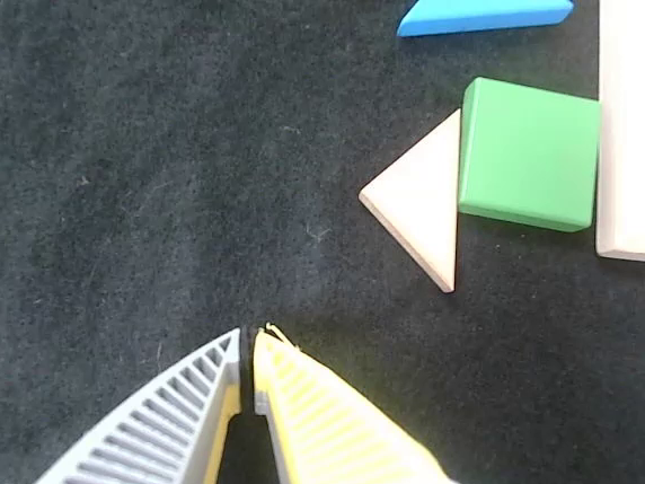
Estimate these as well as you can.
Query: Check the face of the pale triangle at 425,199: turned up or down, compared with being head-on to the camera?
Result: Up.
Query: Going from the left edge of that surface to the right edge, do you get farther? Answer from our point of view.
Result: Yes.
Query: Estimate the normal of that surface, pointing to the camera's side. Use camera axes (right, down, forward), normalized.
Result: x=0.11, y=-0.12, z=-0.99
